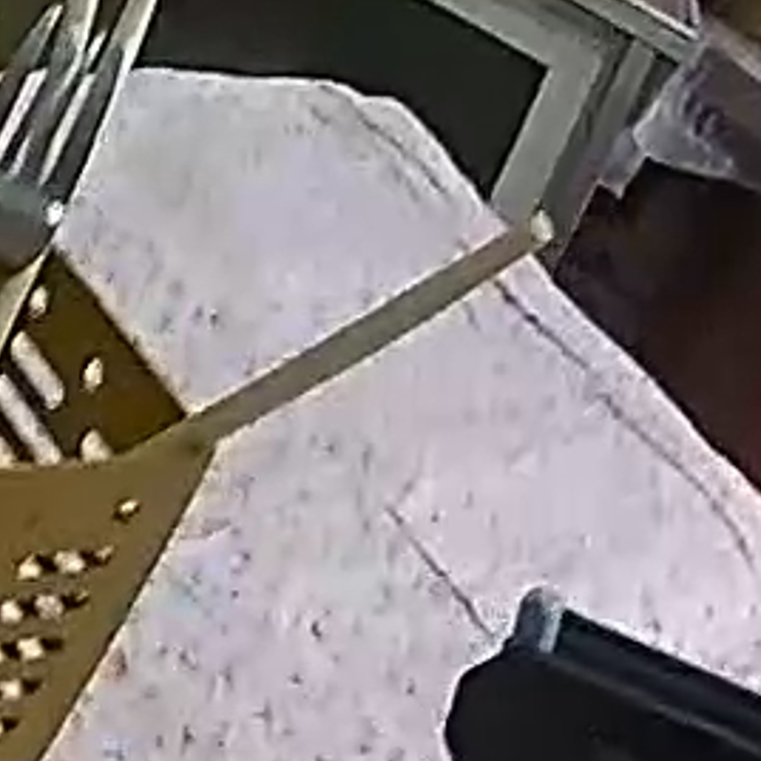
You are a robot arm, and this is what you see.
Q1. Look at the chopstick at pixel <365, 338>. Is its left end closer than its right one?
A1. no

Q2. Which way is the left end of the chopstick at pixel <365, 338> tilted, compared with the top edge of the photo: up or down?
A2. down

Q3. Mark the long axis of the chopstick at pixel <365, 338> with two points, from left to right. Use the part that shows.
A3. <177, 447> and <548, 223>

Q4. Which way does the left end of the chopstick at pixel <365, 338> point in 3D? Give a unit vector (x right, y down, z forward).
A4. x=-0.81, y=0.42, z=0.41

